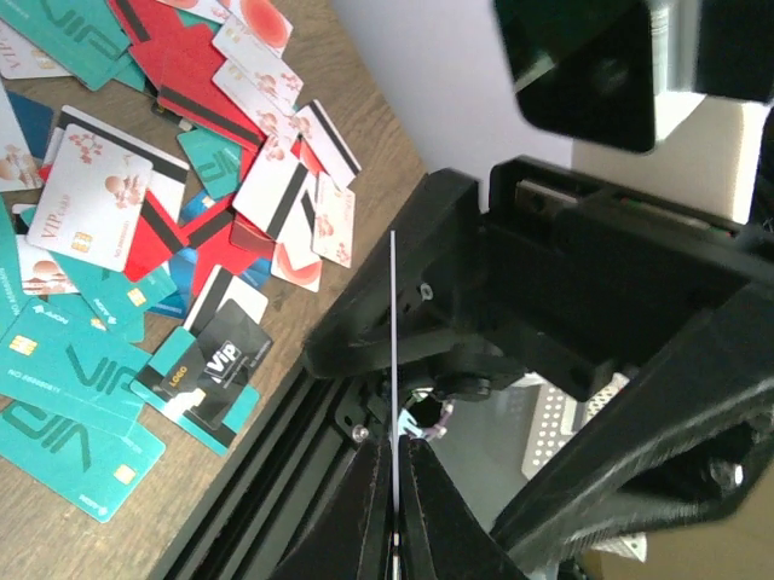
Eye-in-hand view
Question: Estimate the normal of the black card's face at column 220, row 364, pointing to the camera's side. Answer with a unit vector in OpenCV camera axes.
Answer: (0.76, -0.18, -0.62)

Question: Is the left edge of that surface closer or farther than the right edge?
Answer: Closer

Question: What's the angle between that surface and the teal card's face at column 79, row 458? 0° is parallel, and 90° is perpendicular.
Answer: 1 degree

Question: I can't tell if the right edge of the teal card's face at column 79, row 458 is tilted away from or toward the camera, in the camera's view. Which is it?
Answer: Away

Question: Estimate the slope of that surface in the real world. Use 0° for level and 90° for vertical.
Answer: 0 degrees

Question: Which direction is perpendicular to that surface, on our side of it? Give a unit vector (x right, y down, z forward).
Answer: (0.75, -0.18, -0.64)

